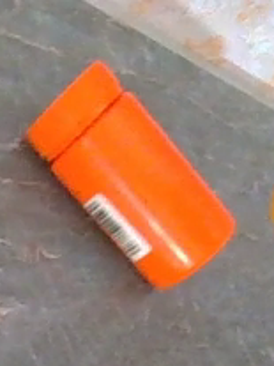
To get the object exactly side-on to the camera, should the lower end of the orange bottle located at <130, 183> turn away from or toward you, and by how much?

Turn it 6° toward me.

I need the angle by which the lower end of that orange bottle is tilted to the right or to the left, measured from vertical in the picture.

39° right.

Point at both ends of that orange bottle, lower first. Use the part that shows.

<199, 267> and <59, 97>

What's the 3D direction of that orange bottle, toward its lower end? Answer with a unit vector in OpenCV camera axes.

x=0.65, y=0.76, z=0.11

